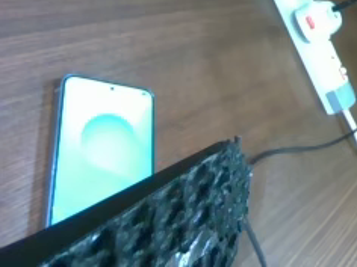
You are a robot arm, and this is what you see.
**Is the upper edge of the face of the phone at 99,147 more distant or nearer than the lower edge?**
more distant

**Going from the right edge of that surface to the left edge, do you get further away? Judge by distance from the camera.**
no

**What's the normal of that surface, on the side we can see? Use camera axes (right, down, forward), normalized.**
x=0.66, y=-0.29, z=-0.69

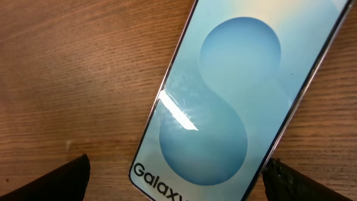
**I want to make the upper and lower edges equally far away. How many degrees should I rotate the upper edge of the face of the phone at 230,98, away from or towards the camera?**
turn it away from the camera by 1 deg

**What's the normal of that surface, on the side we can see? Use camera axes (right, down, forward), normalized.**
x=-0.31, y=0.02, z=-0.95

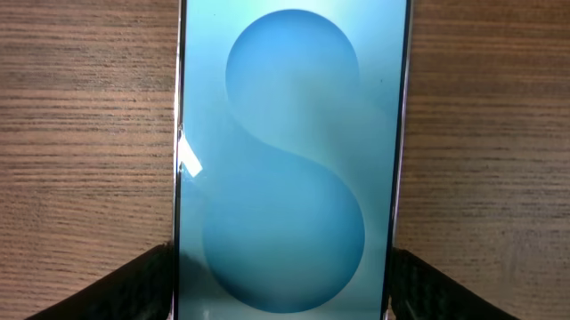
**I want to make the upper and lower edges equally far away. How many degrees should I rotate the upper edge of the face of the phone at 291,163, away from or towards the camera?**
turn it away from the camera by 4 deg

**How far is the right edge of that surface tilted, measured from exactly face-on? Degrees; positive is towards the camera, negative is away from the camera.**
-4

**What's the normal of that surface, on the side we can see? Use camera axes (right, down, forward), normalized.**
x=0.05, y=0.06, z=-1.00

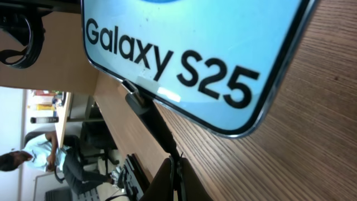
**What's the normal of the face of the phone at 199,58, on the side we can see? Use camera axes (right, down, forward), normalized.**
x=-0.61, y=0.23, z=-0.76

